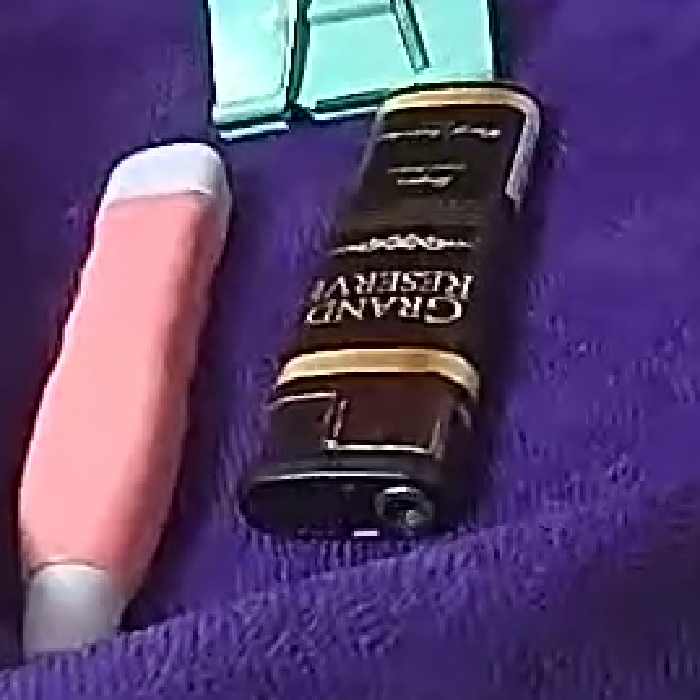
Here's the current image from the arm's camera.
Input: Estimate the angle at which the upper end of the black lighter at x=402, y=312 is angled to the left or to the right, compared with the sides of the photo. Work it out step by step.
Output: Ends: upper x=472, y=75; lower x=340, y=553
Result: 15° right
